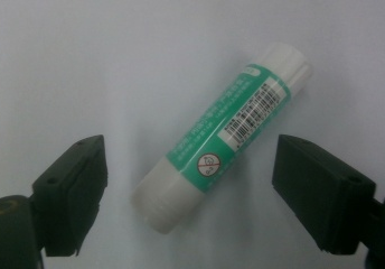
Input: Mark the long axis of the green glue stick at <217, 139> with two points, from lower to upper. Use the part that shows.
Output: <145, 220> and <296, 49>
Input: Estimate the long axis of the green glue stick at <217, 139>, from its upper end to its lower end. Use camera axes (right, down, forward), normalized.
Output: [-0.66, 0.75, -0.02]
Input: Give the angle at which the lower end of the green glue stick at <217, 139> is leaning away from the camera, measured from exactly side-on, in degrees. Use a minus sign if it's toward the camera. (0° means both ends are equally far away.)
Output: -5
